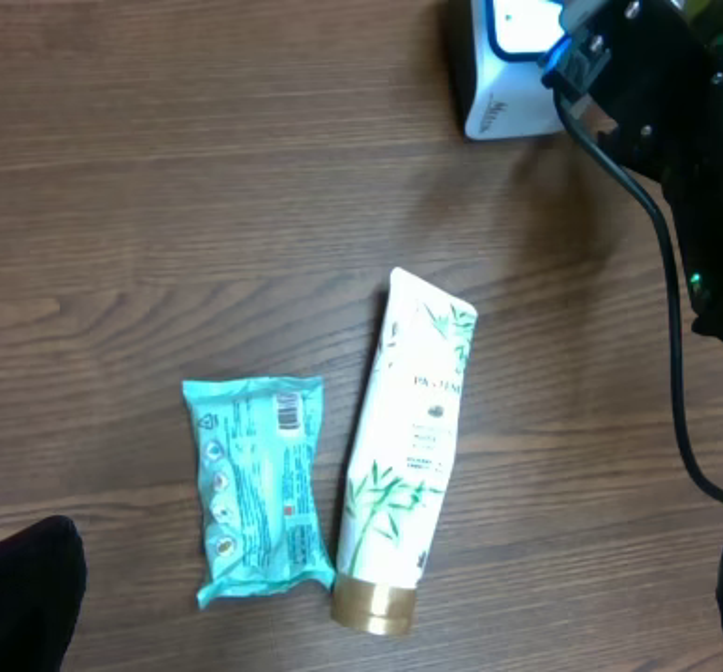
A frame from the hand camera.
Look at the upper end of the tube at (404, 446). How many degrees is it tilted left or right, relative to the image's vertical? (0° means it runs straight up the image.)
11 degrees right
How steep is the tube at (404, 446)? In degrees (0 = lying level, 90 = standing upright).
2 degrees
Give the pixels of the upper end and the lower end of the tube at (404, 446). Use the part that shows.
(436, 275) and (369, 632)
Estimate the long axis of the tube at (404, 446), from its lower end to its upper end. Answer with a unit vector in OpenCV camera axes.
(0.20, -0.95, 0.24)
